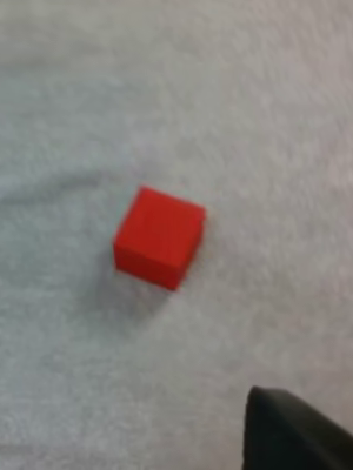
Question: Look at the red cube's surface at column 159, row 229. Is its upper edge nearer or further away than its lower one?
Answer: Further away

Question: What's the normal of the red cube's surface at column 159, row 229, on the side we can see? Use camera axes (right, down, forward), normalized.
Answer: [0.05, -0.41, -0.91]

